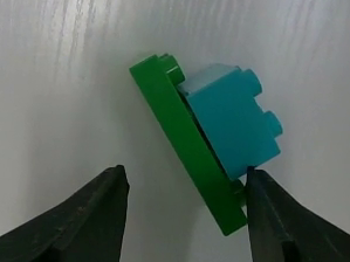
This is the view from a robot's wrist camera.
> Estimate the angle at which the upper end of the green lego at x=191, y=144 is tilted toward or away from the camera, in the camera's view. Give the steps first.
Ends: upper x=142, y=61; lower x=240, y=227
Axis, lower to upper (right, down, forward): x=-0.51, y=-0.86, z=-0.10
Result: Toward by 9 deg
